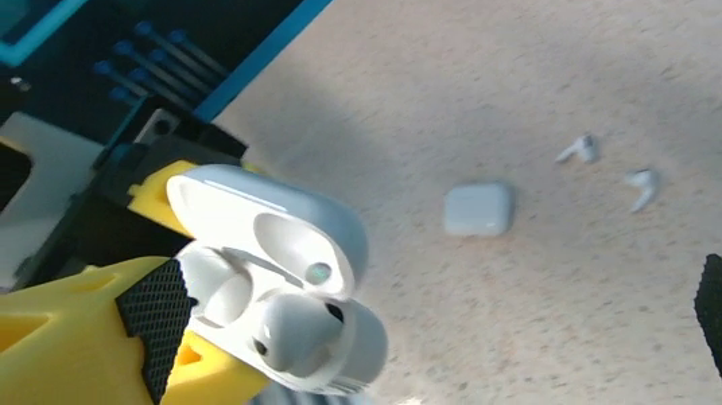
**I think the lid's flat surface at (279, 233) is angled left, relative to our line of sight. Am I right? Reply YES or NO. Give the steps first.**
Normal (right, down, forward): [-0.58, 0.50, -0.64]
Result: YES

